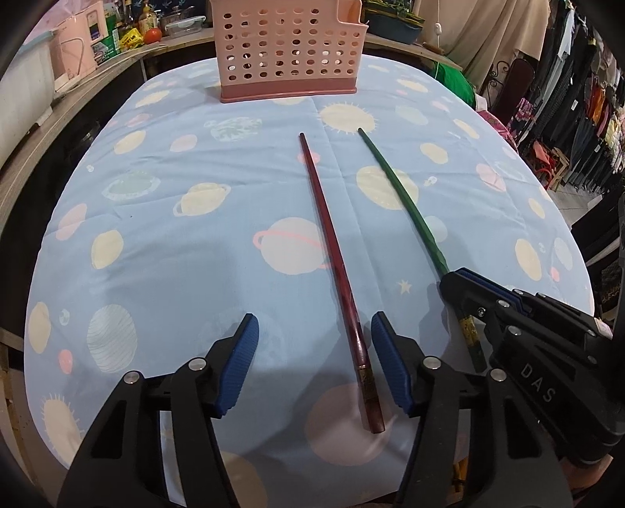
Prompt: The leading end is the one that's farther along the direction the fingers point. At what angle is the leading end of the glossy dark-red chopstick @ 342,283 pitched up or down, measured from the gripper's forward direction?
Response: Up by 46°

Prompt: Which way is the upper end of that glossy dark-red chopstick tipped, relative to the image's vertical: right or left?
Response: Left

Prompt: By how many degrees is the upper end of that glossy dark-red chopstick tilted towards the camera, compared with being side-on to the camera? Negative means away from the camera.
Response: -31

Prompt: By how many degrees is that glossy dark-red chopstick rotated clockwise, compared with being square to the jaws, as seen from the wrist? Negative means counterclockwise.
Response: -15

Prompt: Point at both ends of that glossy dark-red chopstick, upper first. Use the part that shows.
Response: 300,133 and 377,434

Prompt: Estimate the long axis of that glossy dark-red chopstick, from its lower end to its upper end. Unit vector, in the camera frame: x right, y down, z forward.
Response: [-0.19, -0.87, 0.47]

